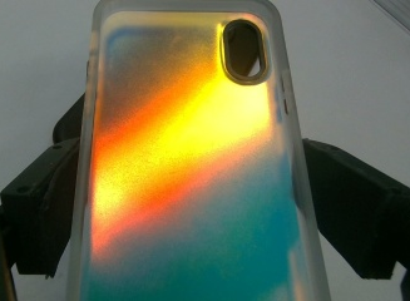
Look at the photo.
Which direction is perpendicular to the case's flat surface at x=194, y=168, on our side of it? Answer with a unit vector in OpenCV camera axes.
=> [0.20, -0.23, -0.95]
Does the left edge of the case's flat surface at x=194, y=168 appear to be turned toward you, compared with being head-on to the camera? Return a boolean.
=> True
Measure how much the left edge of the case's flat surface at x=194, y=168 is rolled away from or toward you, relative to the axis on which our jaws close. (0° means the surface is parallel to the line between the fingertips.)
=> Toward me by 3 deg
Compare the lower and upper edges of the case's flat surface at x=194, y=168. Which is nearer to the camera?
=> The lower edge
